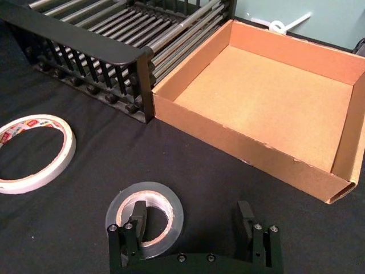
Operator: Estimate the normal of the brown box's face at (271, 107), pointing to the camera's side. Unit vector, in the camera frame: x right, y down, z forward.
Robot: x=-0.01, y=-0.62, z=-0.78
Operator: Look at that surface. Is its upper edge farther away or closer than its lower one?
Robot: farther away
